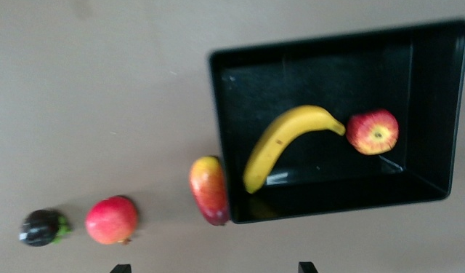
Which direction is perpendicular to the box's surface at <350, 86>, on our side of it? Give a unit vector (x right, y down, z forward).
(0.00, 0.22, -0.98)
